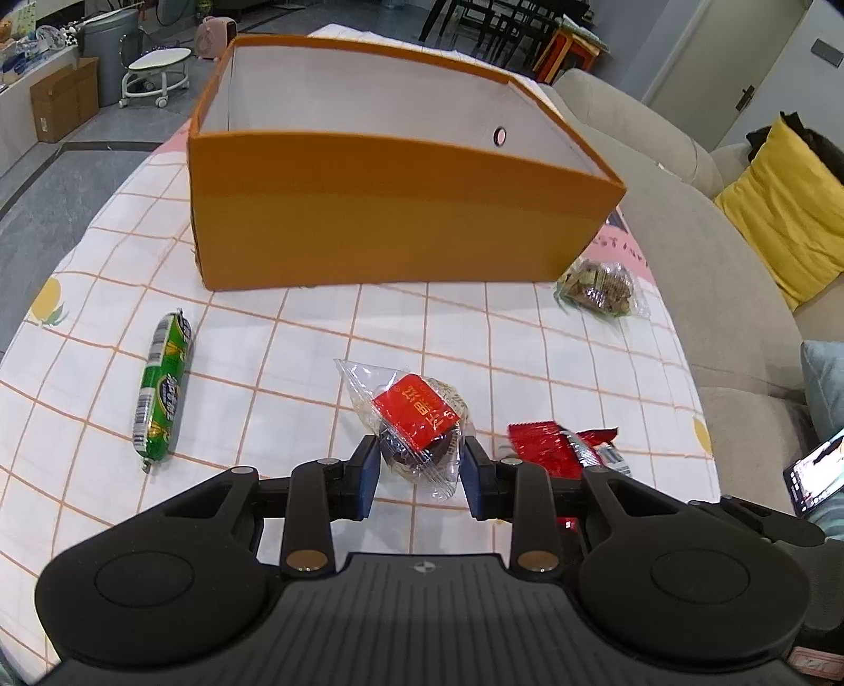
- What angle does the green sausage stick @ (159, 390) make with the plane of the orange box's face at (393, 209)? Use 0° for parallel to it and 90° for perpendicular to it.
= 80 degrees
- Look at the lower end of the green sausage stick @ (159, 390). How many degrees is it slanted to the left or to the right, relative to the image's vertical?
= 11 degrees left
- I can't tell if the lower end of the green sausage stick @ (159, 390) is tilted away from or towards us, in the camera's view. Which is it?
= towards
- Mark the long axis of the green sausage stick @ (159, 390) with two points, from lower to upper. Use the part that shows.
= (147, 473) and (178, 308)
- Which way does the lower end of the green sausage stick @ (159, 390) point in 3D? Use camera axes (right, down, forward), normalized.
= (0.10, 0.85, -0.52)
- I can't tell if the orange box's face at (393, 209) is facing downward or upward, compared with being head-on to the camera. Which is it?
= down
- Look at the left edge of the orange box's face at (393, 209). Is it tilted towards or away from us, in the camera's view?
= towards
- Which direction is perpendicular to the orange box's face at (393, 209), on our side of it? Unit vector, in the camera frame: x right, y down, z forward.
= (0.27, 0.84, -0.47)
